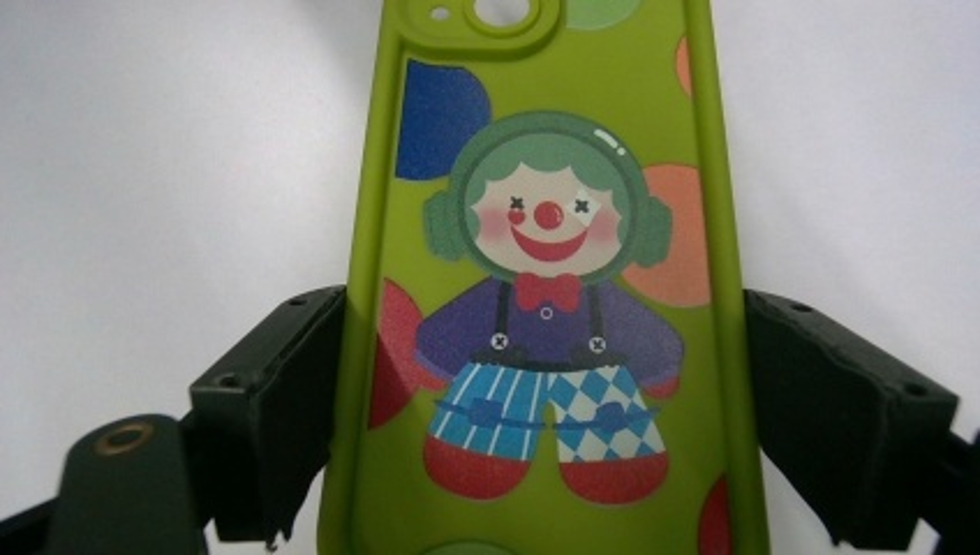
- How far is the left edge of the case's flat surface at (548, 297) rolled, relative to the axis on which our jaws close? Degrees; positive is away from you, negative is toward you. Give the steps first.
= Normal (right, down, forward): x=-0.01, y=-0.30, z=-0.95
Line between the fingertips: x=1.00, y=0.01, z=0.01
Result: 1
